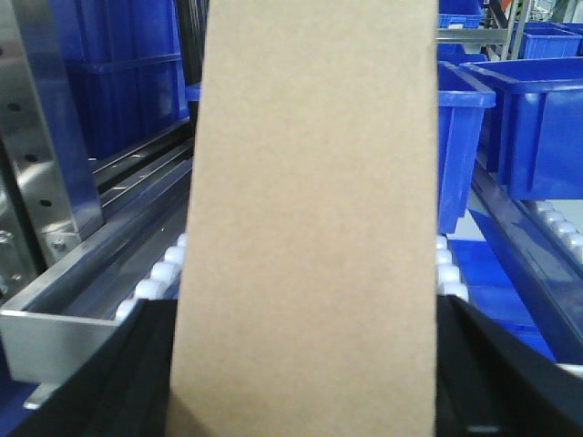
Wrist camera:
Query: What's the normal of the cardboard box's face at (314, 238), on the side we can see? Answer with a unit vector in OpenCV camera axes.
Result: (-0.07, -0.06, -1.00)
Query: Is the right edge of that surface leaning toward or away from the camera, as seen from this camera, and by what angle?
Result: 1° toward
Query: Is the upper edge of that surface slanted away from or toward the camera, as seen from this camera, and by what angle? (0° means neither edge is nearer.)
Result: 1° away
